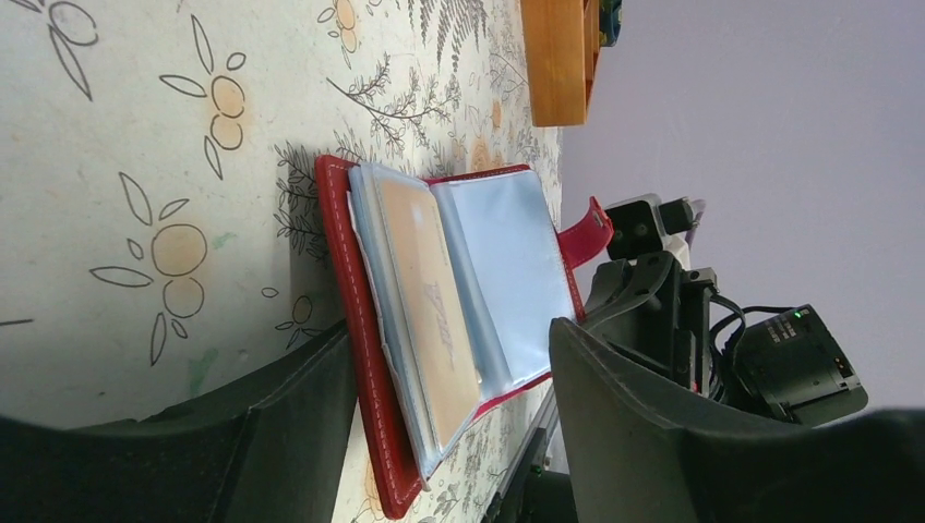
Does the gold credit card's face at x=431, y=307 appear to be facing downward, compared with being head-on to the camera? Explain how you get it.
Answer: Normal (right, down, forward): x=0.92, y=-0.23, z=-0.31
Result: no
